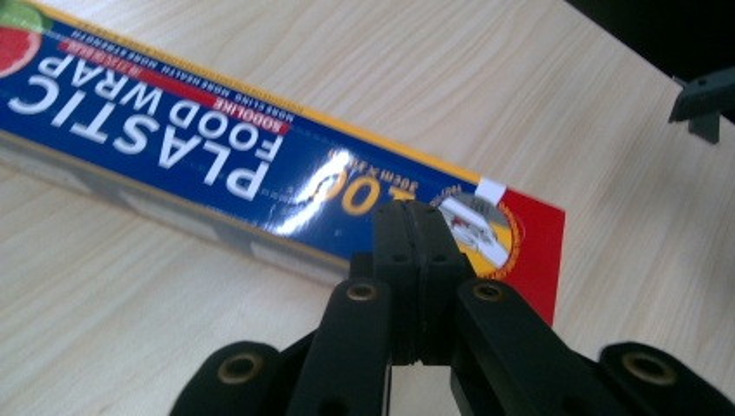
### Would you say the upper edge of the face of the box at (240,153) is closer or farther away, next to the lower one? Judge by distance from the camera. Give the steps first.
Normal (right, down, forward): [0.16, -0.33, -0.93]
Result: farther away

